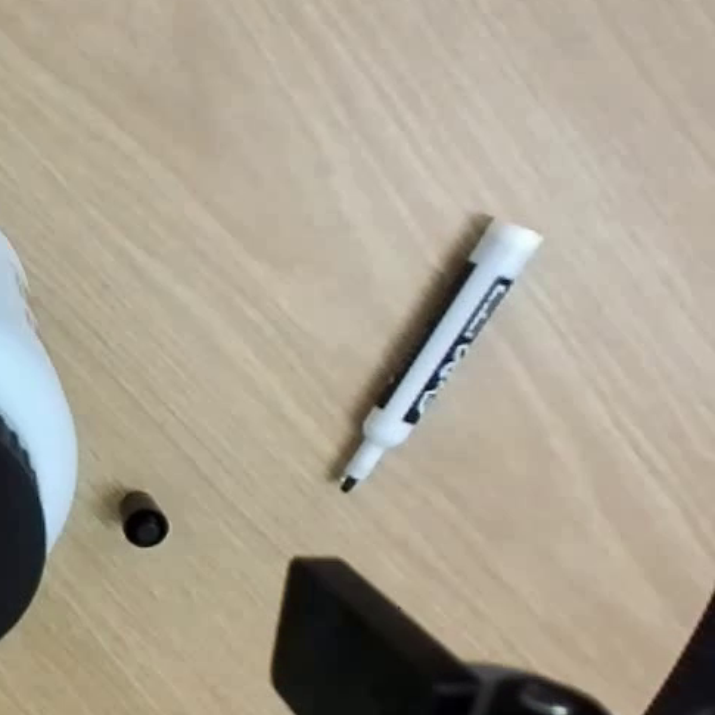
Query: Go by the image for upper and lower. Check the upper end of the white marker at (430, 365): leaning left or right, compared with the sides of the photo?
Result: Right
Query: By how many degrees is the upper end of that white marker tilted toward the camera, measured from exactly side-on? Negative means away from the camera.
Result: 6
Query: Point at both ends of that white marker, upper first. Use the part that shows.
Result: (524, 227) and (345, 492)
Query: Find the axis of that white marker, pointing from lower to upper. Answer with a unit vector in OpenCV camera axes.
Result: (0.48, -0.87, -0.11)
